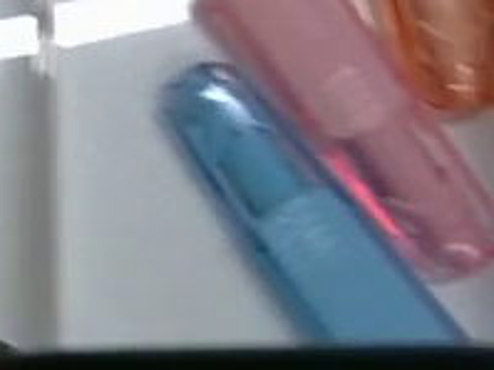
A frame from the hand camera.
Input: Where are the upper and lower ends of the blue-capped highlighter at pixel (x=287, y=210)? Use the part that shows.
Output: (x=180, y=74) and (x=410, y=367)
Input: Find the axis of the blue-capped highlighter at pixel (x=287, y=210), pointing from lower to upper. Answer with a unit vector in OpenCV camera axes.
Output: (-0.56, -0.83, 0.00)
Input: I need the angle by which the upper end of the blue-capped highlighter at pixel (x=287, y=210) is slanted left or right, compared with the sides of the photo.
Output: left by 38 degrees
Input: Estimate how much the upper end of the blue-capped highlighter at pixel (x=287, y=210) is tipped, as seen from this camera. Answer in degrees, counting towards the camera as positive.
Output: 2
